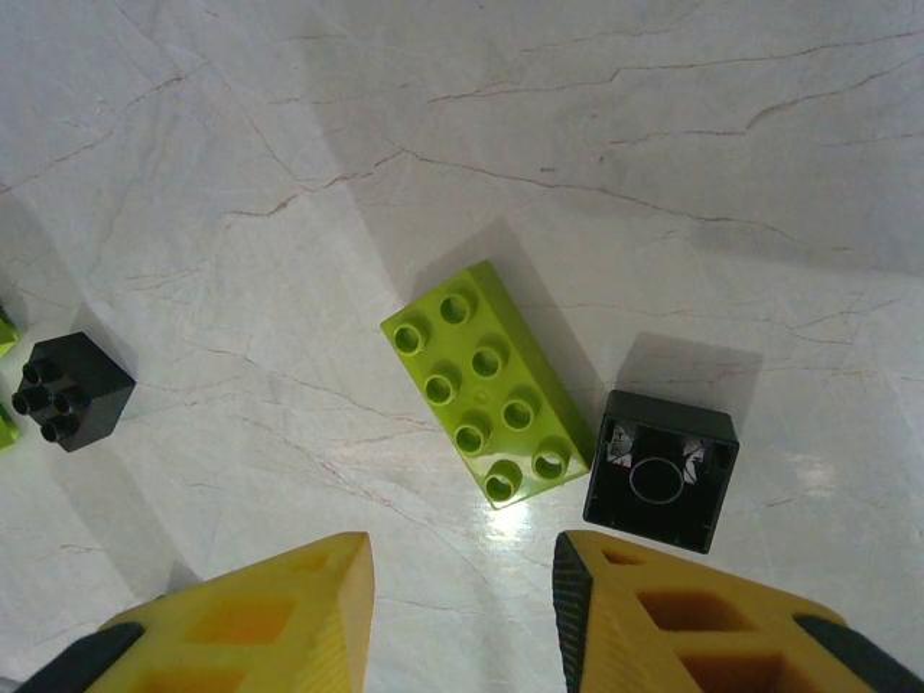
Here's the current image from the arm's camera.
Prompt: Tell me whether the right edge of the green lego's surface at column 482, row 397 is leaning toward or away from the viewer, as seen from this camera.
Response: toward the viewer

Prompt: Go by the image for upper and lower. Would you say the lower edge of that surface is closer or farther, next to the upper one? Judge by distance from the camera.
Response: farther

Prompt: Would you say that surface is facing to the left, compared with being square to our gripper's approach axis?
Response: yes

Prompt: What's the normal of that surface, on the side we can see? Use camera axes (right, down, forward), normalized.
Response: x=-0.29, y=0.24, z=-0.93

